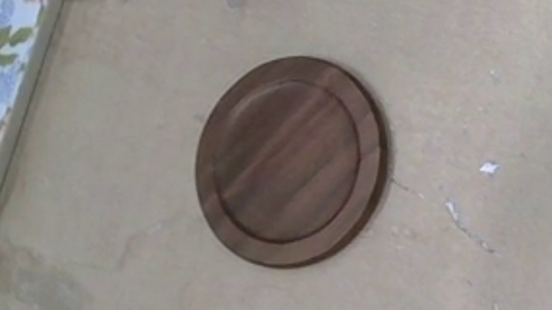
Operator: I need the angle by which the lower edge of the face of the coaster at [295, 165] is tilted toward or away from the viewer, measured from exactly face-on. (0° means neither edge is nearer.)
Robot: toward by 12°
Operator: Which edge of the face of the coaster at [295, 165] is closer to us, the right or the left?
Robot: right
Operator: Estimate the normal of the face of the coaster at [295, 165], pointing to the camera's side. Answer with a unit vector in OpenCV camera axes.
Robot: [-0.50, -0.19, -0.84]
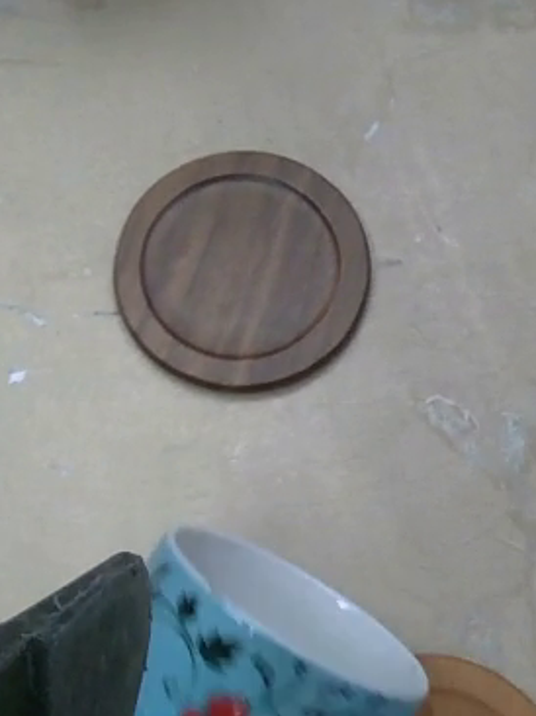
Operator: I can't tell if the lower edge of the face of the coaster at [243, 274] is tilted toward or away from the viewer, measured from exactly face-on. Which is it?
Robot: toward
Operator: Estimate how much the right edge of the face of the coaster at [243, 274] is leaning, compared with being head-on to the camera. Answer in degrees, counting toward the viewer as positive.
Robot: 6
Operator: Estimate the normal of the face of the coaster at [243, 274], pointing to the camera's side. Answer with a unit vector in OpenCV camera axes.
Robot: [-0.08, -0.33, -0.94]
